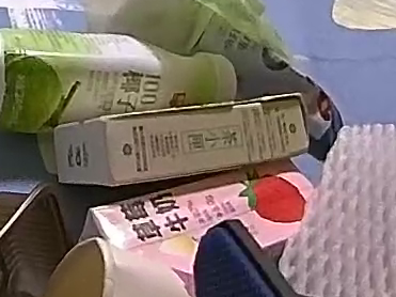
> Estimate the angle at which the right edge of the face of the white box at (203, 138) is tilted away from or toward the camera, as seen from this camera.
away from the camera by 31 degrees
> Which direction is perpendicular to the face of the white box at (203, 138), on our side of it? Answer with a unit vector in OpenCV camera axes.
[0.51, -0.11, -0.86]
